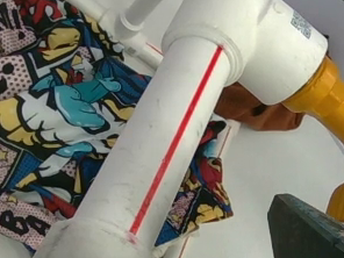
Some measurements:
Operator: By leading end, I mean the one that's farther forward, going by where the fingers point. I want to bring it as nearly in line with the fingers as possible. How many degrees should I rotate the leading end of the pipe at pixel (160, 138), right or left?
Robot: turn it 23 degrees left
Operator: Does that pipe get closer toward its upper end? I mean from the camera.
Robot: no
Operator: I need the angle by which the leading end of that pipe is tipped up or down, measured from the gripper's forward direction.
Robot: 0 degrees
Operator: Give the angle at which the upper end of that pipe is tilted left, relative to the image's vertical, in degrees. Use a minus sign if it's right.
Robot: -26
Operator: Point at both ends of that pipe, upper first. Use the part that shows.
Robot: (207, 40) and (113, 236)
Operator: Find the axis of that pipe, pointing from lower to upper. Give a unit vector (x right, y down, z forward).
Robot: x=0.33, y=-0.70, z=0.63
